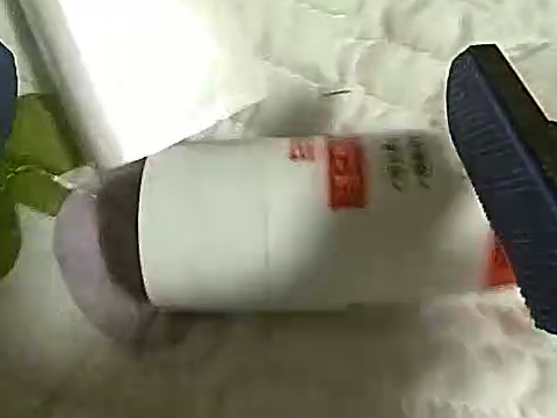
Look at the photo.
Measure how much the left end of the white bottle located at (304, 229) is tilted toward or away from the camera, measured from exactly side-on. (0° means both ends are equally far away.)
Away by 2°
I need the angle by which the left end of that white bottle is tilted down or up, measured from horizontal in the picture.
Down by 3°
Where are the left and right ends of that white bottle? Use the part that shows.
(98, 230) and (509, 208)
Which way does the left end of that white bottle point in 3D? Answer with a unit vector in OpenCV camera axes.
(-1.00, 0.04, 0.07)
